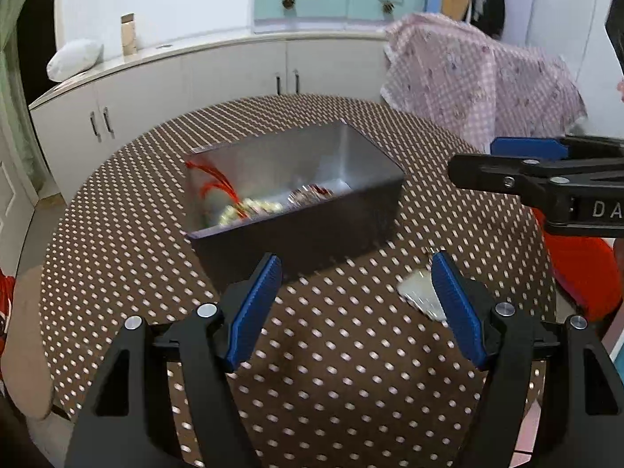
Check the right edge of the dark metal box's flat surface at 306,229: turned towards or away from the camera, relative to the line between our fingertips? away from the camera
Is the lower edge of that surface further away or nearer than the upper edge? further away
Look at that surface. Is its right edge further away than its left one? yes
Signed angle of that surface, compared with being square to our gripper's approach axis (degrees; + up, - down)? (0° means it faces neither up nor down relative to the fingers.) -24
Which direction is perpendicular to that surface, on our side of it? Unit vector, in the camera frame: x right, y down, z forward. (0.39, 0.67, -0.64)
